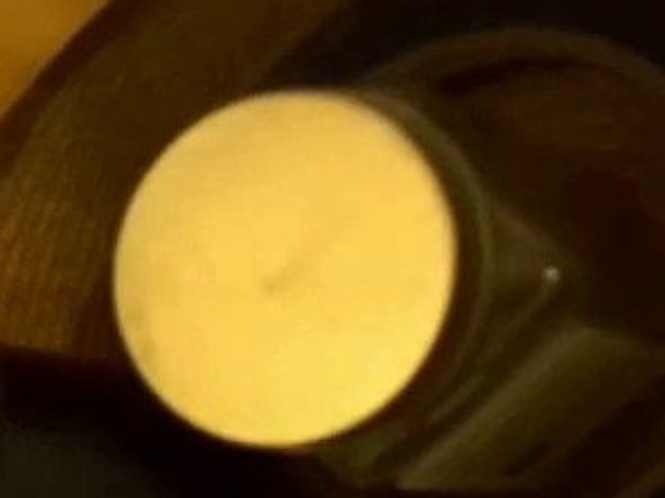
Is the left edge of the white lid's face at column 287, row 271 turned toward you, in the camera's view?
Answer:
no
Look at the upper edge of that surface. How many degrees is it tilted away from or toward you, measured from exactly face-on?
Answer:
away by 2°
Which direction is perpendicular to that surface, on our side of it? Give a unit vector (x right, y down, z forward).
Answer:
(-0.33, -0.04, -0.94)
